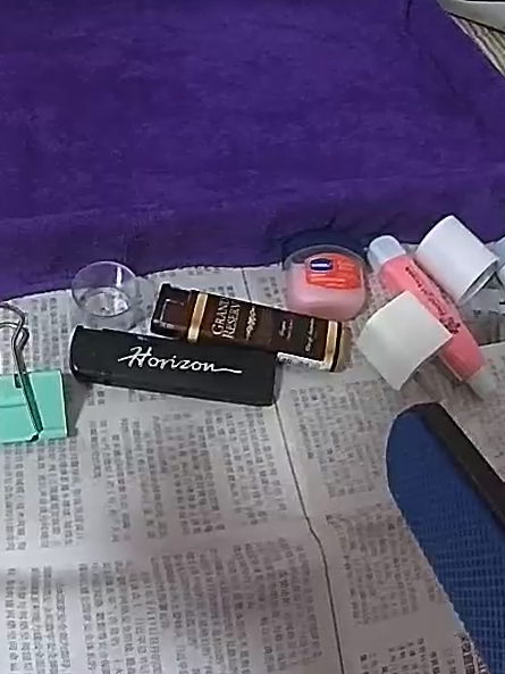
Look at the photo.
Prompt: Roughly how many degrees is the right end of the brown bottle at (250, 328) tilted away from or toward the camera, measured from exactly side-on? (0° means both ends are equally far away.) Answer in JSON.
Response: {"direction": "away", "degrees": 3}

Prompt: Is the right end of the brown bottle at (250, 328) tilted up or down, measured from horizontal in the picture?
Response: down

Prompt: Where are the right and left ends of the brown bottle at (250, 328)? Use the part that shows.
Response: (347, 348) and (152, 306)

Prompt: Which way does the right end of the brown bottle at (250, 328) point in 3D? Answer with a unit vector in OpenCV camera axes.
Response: (0.97, 0.22, 0.06)

